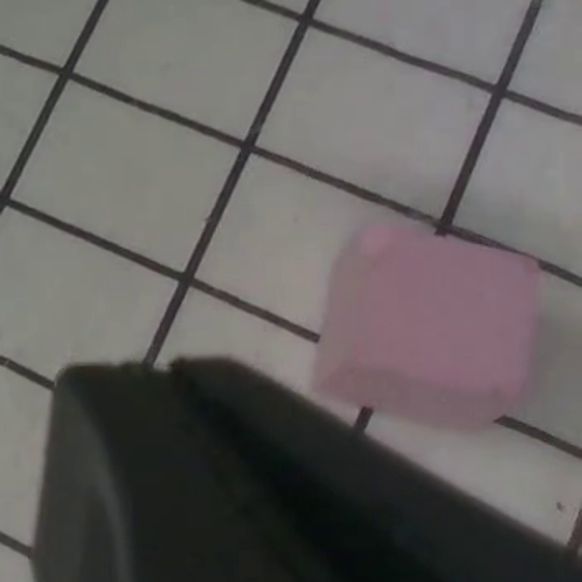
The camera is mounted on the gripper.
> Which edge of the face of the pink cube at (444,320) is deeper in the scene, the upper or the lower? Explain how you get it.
Normal (right, down, forward): [0.19, -0.26, -0.95]
Result: The upper edge.
